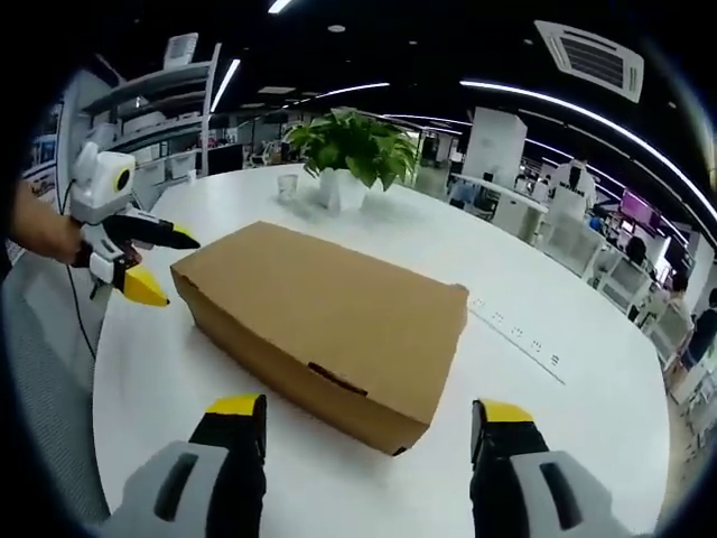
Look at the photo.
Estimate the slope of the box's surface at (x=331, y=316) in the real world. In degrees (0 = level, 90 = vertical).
0 deg
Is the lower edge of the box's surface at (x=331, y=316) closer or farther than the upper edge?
closer
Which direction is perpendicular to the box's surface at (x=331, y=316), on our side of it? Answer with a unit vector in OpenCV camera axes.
x=0.10, y=-0.85, z=-0.51
